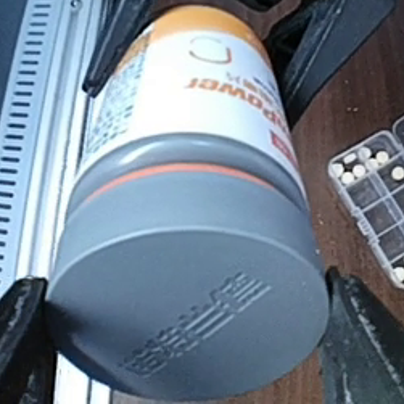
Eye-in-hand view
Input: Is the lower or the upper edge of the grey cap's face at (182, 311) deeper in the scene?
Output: Lower.
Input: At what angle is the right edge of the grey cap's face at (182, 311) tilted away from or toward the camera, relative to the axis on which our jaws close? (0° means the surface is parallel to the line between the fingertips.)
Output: 1° away.
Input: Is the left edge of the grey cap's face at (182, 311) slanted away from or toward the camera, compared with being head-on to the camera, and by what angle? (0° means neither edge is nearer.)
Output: 2° toward.
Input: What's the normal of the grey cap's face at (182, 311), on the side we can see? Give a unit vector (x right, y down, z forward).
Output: [0.05, 0.56, -0.83]
